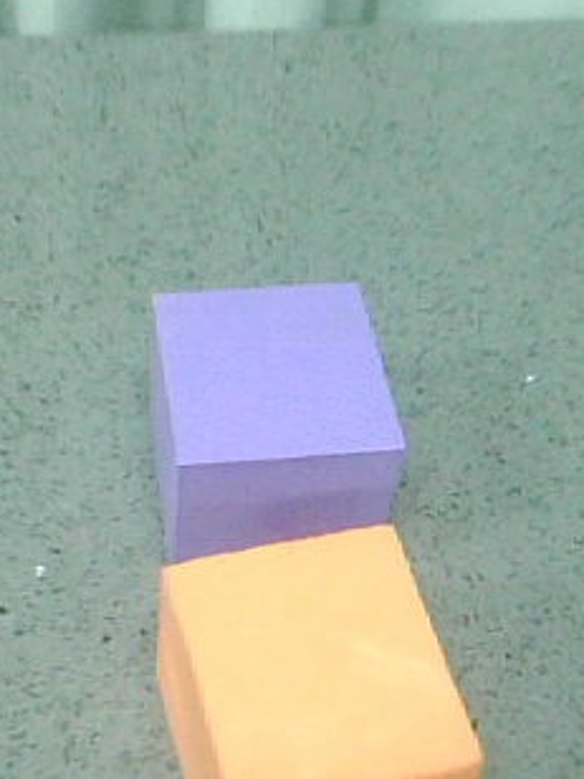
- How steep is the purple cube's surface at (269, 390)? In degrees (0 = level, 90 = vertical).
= 1 degree.
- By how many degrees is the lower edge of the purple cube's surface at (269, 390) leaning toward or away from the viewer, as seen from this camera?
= 39 degrees toward.
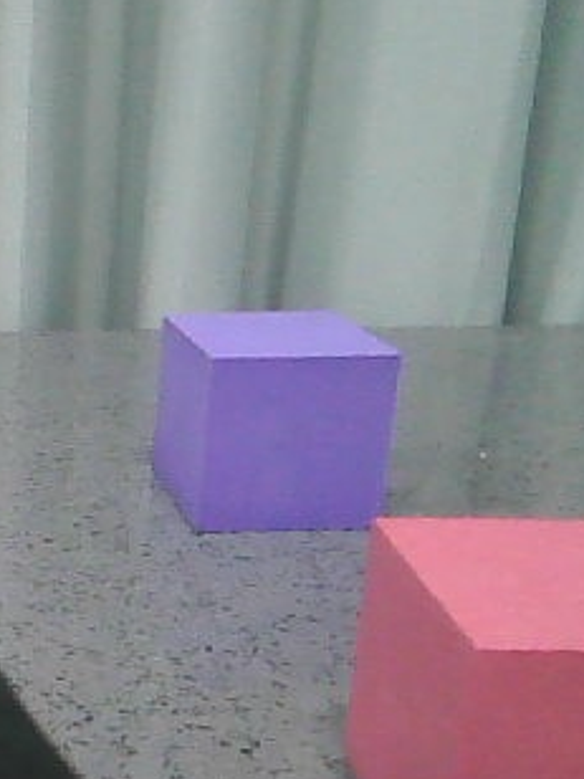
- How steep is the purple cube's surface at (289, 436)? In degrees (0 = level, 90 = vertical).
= 90 degrees.
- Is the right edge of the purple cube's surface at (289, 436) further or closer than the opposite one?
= Further.
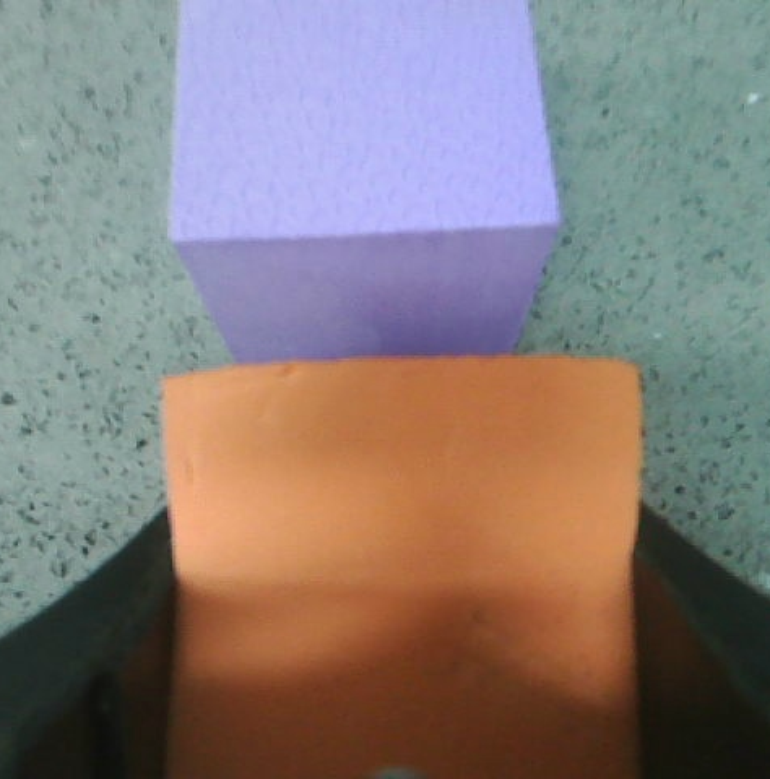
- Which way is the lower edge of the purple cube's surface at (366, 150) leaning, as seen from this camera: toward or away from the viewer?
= Toward.
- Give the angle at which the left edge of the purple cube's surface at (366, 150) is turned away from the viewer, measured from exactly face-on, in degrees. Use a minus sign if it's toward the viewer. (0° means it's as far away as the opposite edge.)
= 4
